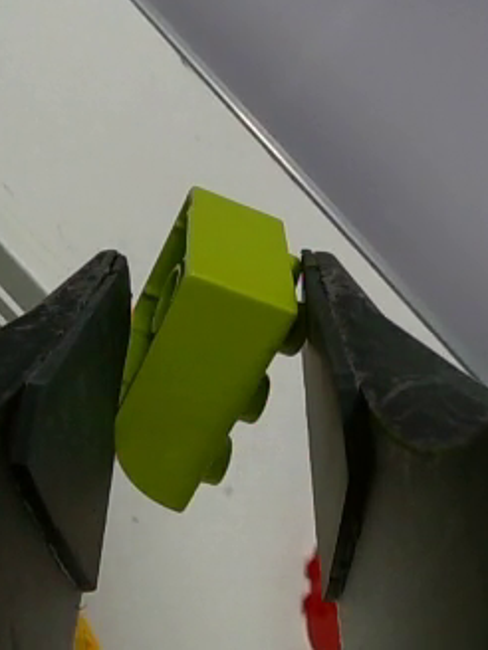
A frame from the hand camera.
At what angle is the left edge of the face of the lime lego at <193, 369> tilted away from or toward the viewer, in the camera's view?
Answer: away by 4 degrees
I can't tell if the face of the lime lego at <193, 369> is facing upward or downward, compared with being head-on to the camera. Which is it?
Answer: down
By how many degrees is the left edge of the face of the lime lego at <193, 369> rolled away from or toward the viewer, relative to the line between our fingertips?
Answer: 0 degrees
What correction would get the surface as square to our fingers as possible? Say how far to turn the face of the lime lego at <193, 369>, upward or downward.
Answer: turn it down by 30 degrees
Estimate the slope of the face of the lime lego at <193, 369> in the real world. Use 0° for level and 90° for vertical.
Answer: 63 degrees
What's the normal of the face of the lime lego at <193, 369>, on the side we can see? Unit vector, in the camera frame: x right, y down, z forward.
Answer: [-0.01, 0.52, -0.85]
